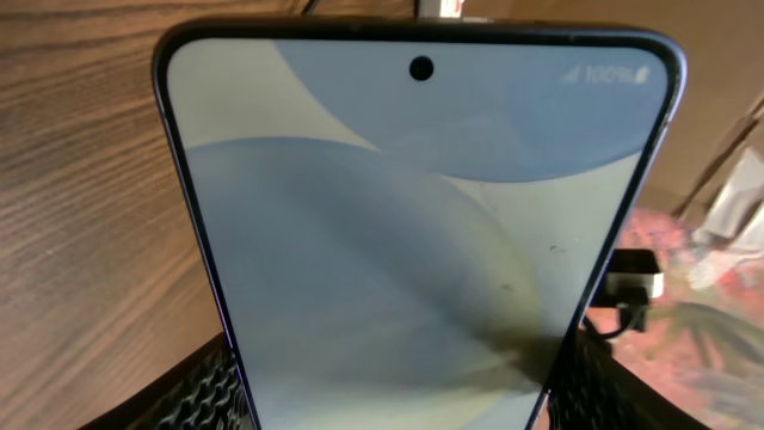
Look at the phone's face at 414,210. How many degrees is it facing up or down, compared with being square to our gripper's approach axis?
6° down
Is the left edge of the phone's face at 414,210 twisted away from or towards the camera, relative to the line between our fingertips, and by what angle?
0°
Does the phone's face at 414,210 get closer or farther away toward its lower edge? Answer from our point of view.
farther away
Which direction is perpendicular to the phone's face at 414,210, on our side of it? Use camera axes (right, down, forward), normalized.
[-0.01, 0.53, -0.85]
